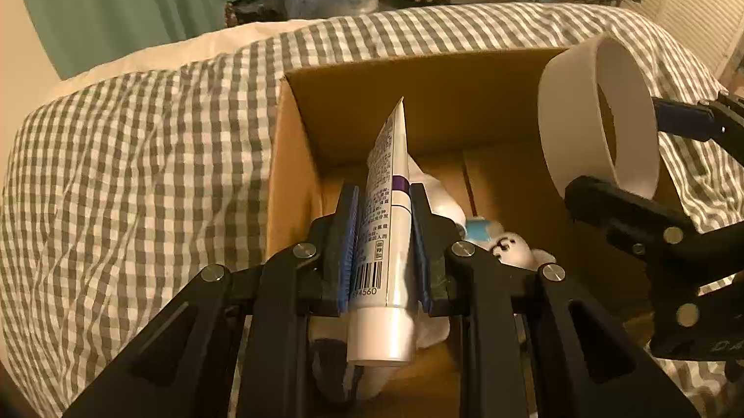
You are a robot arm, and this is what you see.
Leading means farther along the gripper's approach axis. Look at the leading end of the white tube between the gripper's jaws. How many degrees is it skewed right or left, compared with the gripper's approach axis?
4 deg right
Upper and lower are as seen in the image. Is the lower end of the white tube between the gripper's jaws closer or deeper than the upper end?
closer
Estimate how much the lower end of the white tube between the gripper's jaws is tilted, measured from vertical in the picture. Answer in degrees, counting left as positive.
3
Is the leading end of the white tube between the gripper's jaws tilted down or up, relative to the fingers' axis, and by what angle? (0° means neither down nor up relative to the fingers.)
22 deg up
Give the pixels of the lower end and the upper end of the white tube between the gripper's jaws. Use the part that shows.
(x=377, y=366) and (x=393, y=98)
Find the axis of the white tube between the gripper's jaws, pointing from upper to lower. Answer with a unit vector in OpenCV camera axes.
[-0.08, 0.81, -0.58]
